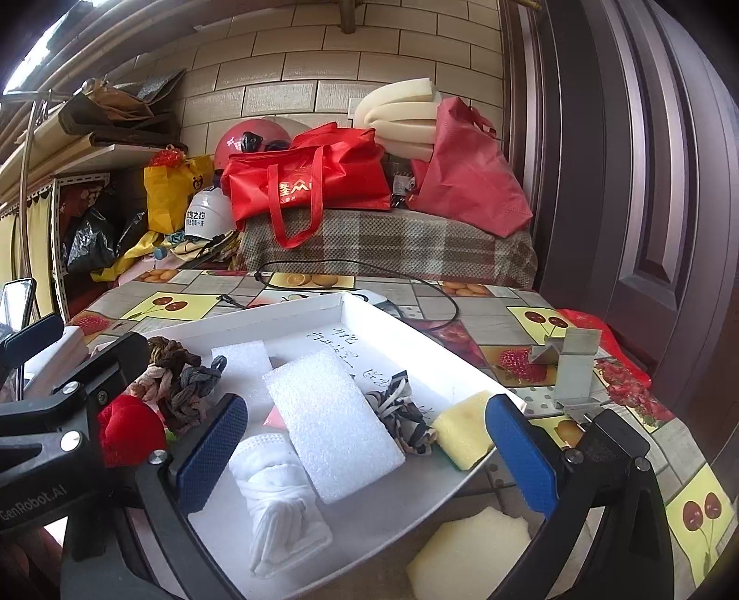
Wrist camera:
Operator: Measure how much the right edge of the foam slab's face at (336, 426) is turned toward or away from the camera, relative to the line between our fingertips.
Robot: Away by 1°.
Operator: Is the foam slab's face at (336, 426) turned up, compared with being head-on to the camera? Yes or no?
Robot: Yes.
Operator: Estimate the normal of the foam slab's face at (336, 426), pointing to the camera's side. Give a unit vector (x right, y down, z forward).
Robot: (0.03, -0.58, -0.81)
